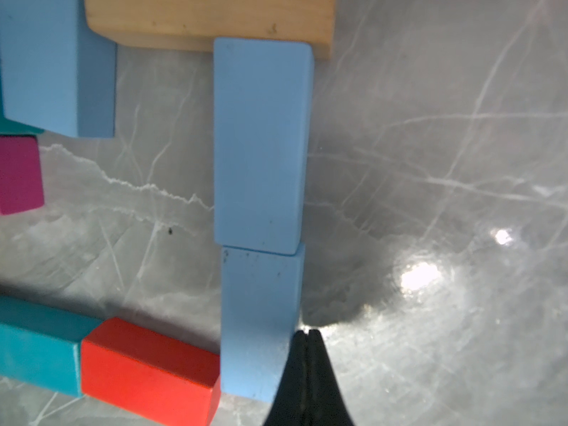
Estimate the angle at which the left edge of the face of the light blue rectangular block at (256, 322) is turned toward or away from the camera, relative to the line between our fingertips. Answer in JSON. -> {"direction": "away", "degrees": 8}
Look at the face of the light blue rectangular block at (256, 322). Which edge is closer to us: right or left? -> the right edge
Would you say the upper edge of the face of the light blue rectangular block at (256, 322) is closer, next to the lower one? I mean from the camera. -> yes
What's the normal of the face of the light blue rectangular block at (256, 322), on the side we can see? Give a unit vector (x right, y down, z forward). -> x=-0.19, y=0.25, z=-0.95
